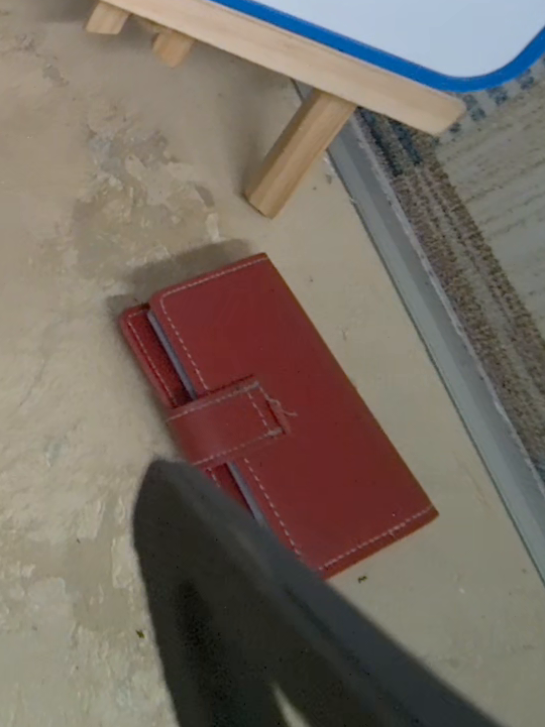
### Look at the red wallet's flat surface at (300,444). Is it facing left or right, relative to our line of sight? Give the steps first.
Normal (right, down, forward): x=0.57, y=-0.28, z=-0.77
Result: Right

